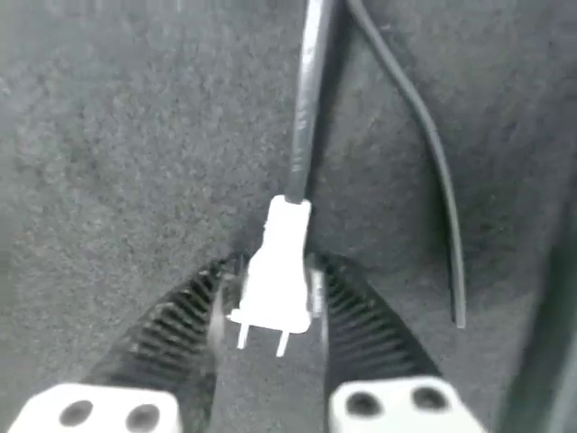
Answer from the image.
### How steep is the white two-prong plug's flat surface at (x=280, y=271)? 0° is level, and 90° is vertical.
10°

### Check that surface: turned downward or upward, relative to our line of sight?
downward

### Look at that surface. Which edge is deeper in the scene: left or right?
the left edge

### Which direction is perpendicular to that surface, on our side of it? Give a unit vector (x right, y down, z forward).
(-0.11, 0.36, -0.93)

